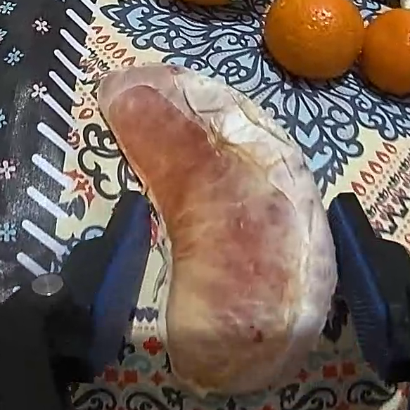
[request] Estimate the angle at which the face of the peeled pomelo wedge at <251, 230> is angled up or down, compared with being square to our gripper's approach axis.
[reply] 43 deg up
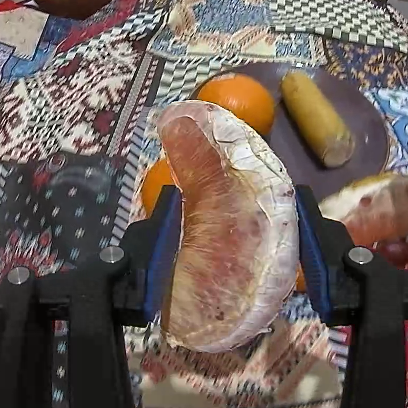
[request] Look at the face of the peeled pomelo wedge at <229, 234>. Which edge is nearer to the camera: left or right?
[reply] the right edge
